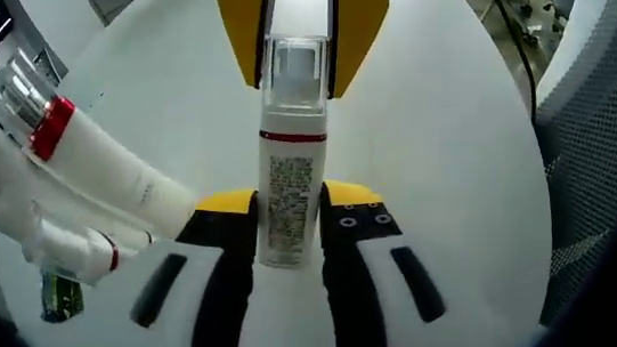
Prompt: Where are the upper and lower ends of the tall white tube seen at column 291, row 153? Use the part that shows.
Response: column 295, row 36 and column 285, row 267

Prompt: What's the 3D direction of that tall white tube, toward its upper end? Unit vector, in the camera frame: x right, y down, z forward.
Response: x=0.05, y=-0.95, z=-0.32

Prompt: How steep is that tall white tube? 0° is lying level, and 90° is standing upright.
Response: 38°

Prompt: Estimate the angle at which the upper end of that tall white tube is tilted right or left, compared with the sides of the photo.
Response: 3° right

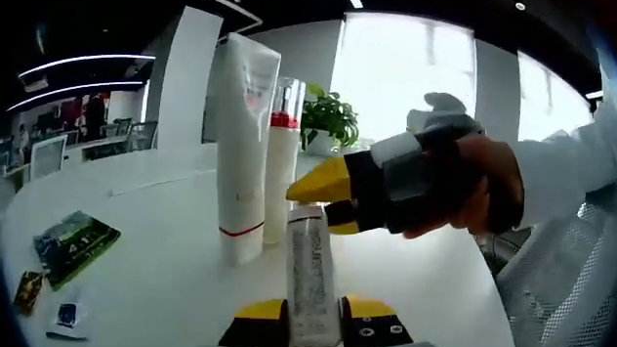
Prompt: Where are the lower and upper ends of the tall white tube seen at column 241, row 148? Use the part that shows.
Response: column 245, row 264 and column 254, row 34

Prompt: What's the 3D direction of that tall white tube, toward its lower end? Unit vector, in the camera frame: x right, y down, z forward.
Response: x=-0.08, y=0.98, z=0.19

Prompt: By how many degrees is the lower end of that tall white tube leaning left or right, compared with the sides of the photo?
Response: 2° left

